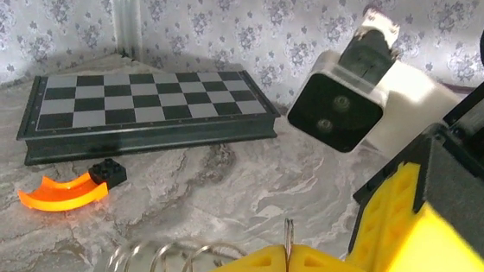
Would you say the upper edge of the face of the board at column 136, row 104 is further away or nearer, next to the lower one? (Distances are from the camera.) further away
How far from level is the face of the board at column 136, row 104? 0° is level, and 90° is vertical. 0 deg
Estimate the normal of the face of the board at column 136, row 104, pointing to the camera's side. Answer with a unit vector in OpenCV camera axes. [0.10, -0.82, -0.56]
